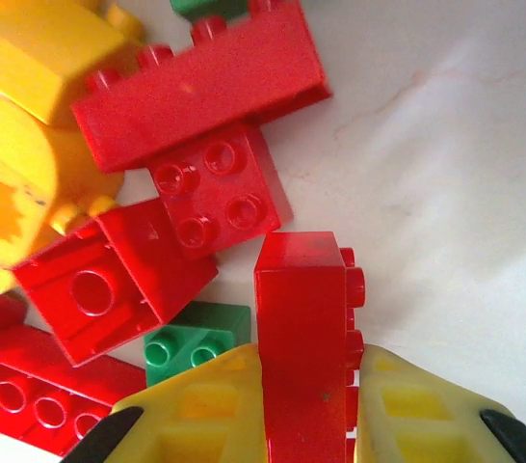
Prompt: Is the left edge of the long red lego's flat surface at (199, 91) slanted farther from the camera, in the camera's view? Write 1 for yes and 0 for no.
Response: 1

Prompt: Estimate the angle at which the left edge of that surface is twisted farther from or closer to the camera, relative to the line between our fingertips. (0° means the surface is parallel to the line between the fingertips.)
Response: farther by 7 degrees

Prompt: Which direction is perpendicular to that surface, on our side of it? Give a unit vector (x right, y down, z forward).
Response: (-0.24, 0.24, -0.94)

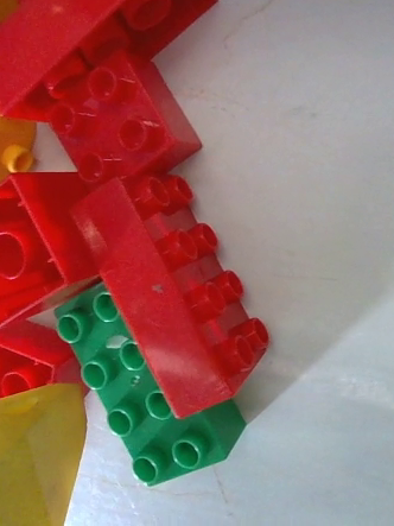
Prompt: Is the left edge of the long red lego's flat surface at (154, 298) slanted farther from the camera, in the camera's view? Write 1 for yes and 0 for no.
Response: 1

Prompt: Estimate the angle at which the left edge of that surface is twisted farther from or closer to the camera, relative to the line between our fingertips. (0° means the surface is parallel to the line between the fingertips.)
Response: farther by 17 degrees

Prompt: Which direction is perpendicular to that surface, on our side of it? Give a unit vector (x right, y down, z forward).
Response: (-0.39, 0.17, -0.91)

